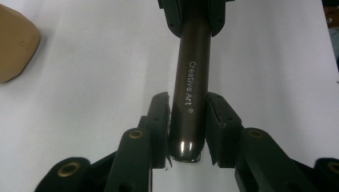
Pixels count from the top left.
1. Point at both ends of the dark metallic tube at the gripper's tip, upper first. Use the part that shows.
(200, 0) and (184, 162)
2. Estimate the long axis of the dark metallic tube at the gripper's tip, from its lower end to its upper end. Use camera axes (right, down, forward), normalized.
(0.12, -0.98, 0.16)
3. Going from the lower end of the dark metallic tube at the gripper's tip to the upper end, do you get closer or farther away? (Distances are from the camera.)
farther away
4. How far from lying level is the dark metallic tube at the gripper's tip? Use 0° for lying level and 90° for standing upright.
11°
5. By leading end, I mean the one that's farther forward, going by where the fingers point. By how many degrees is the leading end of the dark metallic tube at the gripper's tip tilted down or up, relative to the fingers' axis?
63° up
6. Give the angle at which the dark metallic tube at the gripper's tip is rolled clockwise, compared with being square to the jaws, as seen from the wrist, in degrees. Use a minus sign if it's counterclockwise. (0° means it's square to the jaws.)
7
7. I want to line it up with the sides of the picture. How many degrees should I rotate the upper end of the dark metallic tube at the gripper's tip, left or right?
turn it 6° left
